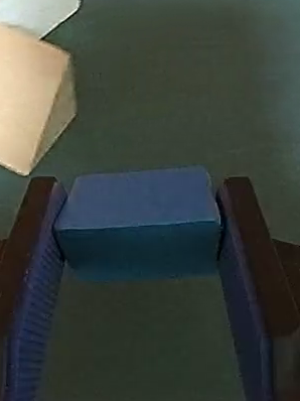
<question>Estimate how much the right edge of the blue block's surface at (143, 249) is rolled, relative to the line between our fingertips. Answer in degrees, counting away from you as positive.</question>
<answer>3</answer>
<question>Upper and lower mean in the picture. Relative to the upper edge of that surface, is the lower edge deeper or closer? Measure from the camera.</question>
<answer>Deeper</answer>
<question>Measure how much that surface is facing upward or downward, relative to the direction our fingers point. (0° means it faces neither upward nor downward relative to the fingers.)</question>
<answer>14 degrees downward</answer>
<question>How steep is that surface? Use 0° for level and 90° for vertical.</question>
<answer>75 degrees</answer>
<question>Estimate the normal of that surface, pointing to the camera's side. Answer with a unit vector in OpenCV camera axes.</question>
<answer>[0.07, 0.70, -0.71]</answer>
